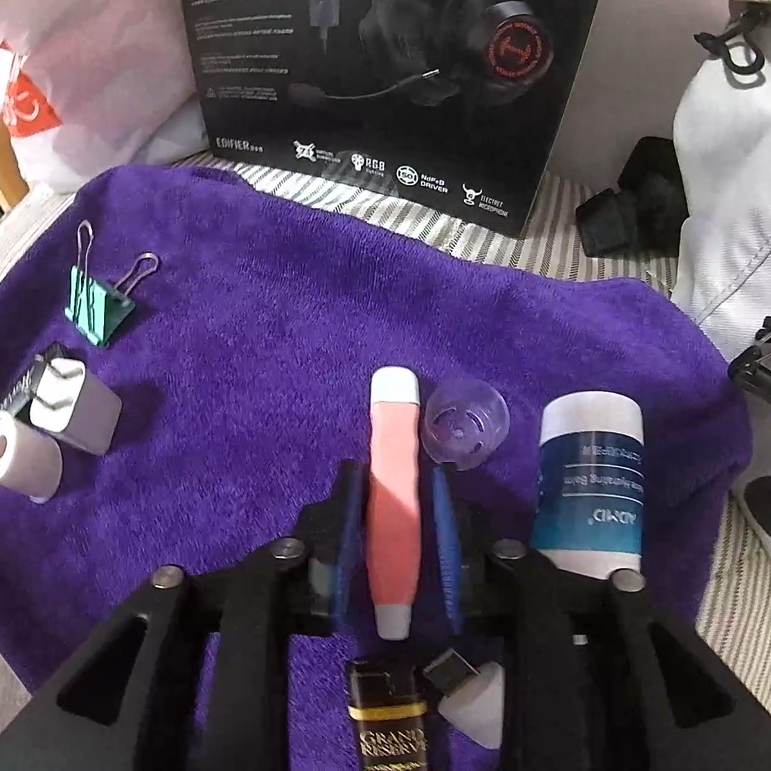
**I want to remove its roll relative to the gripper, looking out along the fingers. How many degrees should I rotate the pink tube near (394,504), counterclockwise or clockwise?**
turn it 1° counterclockwise

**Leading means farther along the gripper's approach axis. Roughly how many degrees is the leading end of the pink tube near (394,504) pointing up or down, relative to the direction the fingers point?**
48° up

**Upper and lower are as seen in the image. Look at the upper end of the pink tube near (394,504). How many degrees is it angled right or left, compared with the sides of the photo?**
1° right

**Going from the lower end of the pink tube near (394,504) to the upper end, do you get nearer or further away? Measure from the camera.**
further away

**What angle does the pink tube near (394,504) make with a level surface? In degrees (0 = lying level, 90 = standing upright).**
0°

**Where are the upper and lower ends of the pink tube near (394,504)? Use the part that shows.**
(395,367) and (392,639)

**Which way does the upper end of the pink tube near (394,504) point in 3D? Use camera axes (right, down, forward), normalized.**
x=0.02, y=-0.90, z=0.43

